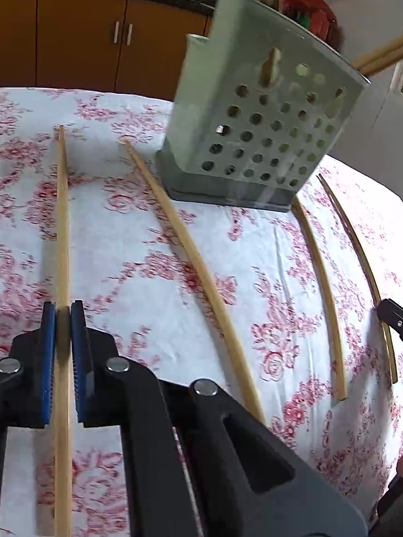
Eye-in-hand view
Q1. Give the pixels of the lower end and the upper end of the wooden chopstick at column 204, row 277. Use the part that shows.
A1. column 260, row 426 and column 123, row 137

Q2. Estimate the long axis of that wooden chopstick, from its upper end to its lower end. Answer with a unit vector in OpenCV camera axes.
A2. x=0.44, y=0.84, z=-0.32

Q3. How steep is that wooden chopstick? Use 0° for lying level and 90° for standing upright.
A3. 1 degree.

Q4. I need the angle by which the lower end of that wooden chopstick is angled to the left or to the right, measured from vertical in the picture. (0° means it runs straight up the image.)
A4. Right by 25 degrees.

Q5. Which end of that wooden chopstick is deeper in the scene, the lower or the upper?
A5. Upper.

